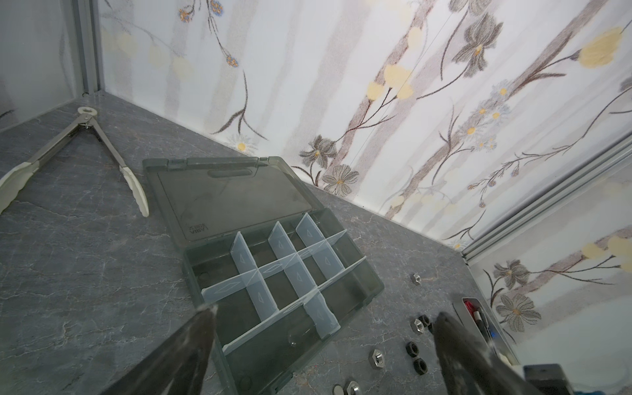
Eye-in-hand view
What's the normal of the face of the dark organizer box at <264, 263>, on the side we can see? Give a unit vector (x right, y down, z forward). (0.48, -0.65, -0.59)
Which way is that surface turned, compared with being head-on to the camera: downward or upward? up
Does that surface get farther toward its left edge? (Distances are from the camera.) no
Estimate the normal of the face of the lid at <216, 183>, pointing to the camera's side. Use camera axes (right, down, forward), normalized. (0.50, -0.65, -0.58)
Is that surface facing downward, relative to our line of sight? no
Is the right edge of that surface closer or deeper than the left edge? deeper
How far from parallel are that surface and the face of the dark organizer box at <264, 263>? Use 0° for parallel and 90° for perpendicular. 1°
